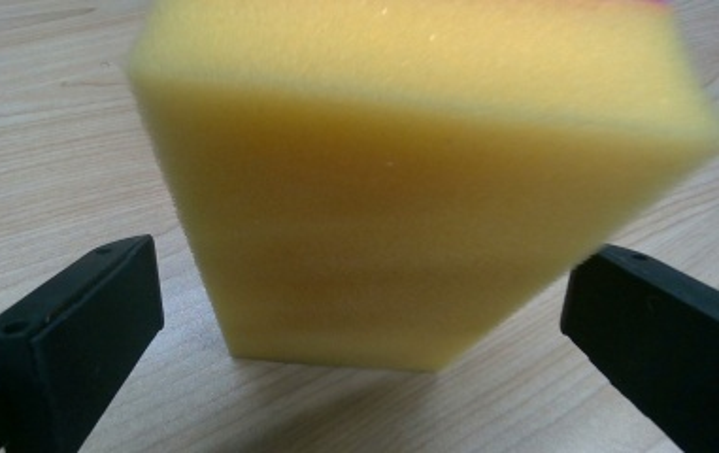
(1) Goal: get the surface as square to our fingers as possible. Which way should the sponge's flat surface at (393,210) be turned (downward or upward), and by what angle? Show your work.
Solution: Normal (right, down, forward): [-0.01, 0.83, -0.55]
Fingers: [-0.09, -0.30, 0.95]
Result: turn it upward by 39 degrees
